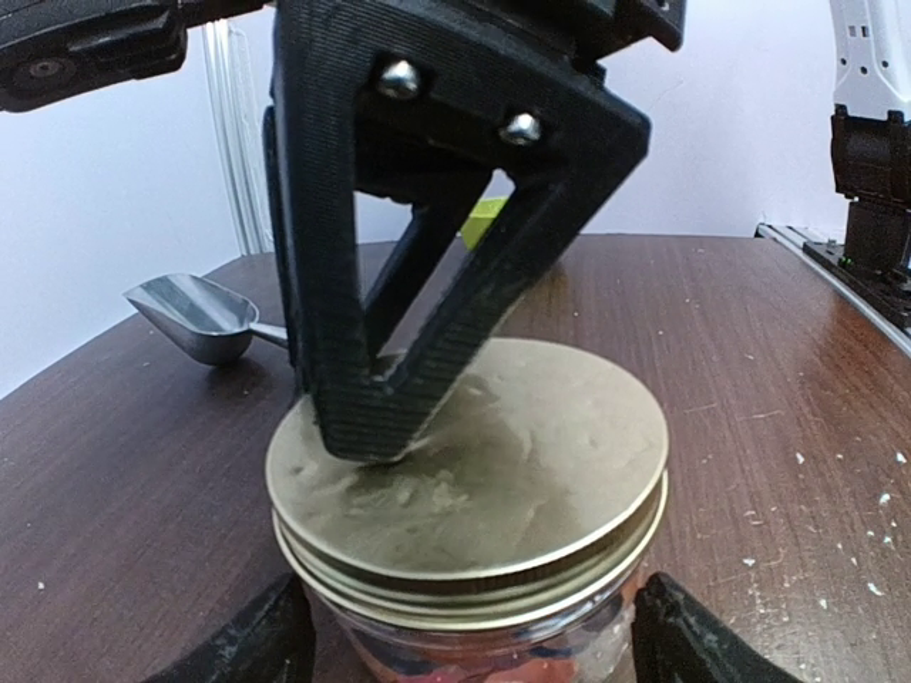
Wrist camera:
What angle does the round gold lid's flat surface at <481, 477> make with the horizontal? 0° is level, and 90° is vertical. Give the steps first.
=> Normal (right, down, forward): (-0.13, -0.91, -0.40)
Up: (-0.11, -0.90, -0.42)
Result: 2 degrees
